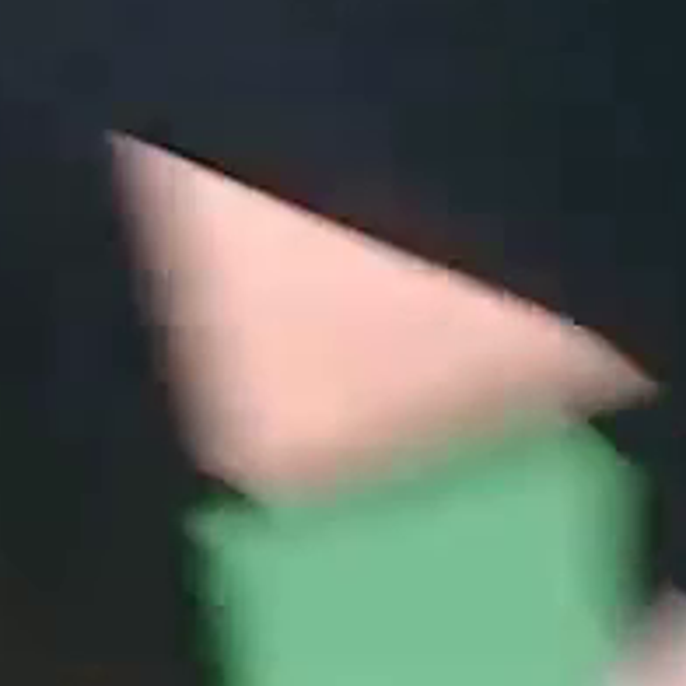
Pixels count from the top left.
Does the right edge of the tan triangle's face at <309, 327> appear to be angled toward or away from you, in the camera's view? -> away
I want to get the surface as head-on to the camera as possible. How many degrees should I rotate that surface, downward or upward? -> turn it 15 degrees up
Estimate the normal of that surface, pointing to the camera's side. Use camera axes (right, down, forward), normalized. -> x=0.34, y=0.26, z=-0.90
